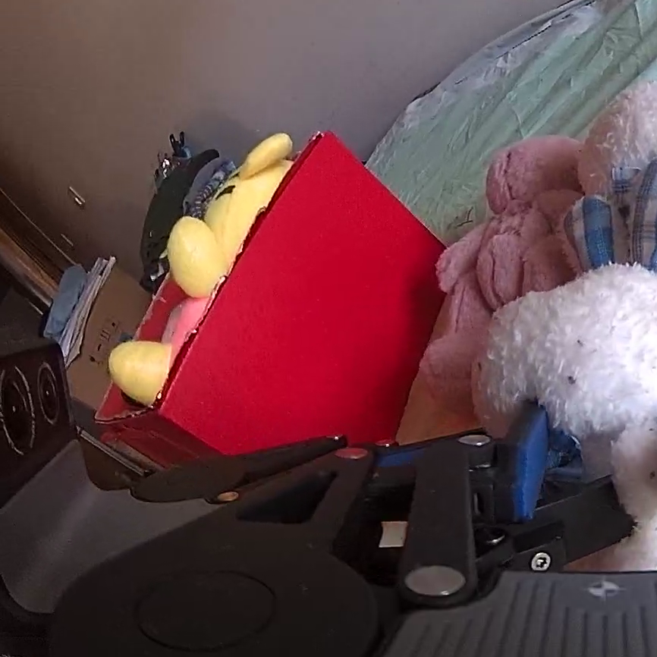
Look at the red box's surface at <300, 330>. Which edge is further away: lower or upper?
The upper edge

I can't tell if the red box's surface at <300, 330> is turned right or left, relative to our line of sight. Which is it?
Right

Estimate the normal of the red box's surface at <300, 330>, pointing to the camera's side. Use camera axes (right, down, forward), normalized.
(0.53, -0.15, -0.84)

